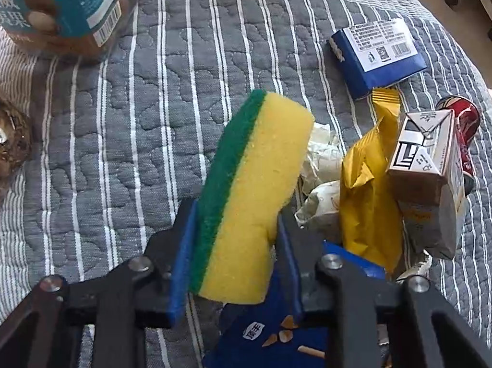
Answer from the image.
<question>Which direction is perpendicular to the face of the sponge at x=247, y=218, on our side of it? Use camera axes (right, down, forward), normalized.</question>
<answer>(0.31, -0.07, -0.95)</answer>
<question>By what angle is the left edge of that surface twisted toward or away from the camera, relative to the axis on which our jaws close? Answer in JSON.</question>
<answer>{"direction": "toward", "degrees": 15}</answer>
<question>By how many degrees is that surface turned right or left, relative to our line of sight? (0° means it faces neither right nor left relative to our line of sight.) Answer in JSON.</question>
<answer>{"direction": "right", "degrees": 18}</answer>
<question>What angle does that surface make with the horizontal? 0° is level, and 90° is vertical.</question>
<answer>7 degrees</answer>
